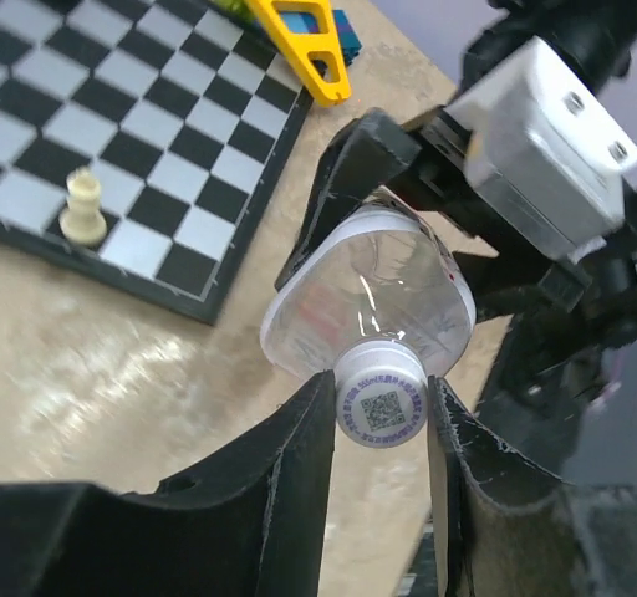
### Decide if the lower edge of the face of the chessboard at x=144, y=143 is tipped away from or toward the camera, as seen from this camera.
toward

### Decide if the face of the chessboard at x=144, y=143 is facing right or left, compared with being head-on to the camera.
right

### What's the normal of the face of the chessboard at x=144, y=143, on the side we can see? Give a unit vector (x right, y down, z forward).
[0.38, -0.39, -0.84]

